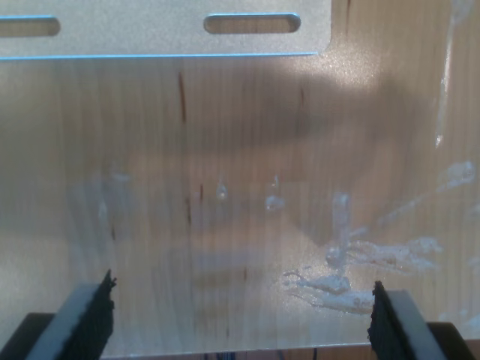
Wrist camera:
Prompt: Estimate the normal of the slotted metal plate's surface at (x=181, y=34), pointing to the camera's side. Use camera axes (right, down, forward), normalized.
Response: (0.08, 0.21, -0.97)

